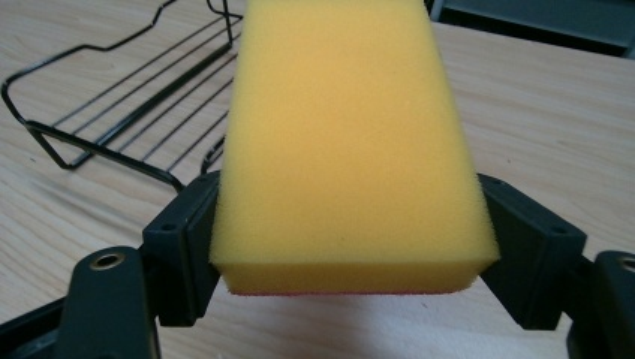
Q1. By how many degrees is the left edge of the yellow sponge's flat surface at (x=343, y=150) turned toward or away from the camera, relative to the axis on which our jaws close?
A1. 1 deg toward the camera

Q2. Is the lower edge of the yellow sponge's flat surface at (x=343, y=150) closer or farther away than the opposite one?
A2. closer

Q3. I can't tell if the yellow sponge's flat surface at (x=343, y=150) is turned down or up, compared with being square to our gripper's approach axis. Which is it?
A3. up

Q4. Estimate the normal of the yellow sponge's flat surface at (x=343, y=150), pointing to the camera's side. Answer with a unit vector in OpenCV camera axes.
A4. [0.03, -0.46, -0.89]

